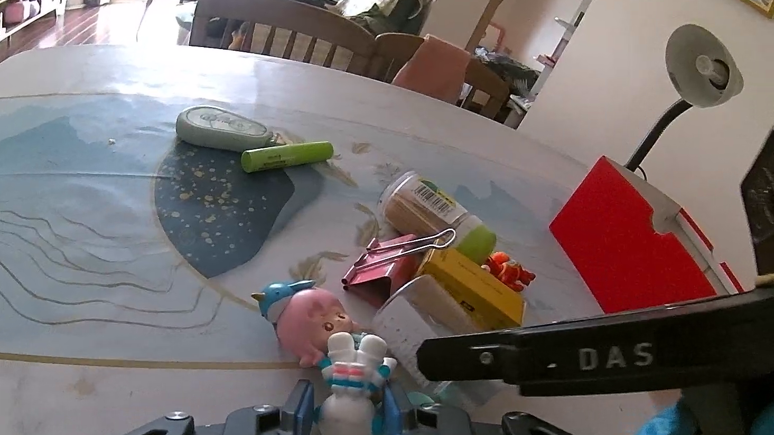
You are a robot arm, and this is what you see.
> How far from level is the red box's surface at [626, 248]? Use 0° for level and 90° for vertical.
90 degrees
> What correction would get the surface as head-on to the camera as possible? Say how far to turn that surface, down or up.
turn it down by 8 degrees
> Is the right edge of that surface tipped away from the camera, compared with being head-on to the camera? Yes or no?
no
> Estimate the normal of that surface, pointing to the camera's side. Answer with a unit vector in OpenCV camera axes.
(-0.88, -0.12, -0.47)
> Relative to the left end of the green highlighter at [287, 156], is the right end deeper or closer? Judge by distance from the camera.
deeper
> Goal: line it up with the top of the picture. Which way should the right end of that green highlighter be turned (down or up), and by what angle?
turn it down by 8 degrees
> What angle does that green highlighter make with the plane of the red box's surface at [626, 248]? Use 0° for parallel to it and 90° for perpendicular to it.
63 degrees
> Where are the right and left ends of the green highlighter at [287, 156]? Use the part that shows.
[333, 150] and [241, 163]
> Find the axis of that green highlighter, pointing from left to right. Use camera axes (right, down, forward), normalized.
(0.65, -0.19, 0.73)
